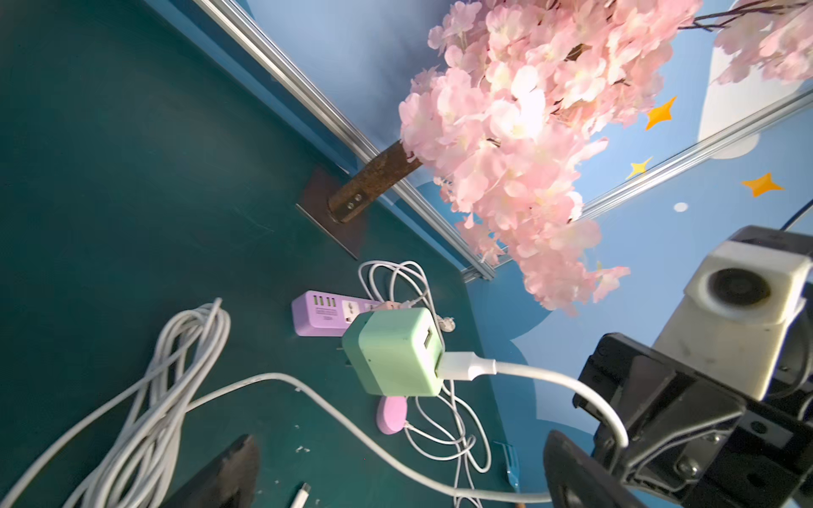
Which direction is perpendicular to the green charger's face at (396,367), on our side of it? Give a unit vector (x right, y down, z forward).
[-0.24, 0.46, -0.86]
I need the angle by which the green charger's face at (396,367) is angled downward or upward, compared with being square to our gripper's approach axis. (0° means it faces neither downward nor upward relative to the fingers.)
5° down
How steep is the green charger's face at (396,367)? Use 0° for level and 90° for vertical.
90°
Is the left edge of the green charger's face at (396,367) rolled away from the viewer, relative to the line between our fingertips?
yep
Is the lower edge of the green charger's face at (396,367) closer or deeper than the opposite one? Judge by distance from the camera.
deeper
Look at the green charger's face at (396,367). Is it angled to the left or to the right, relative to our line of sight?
left
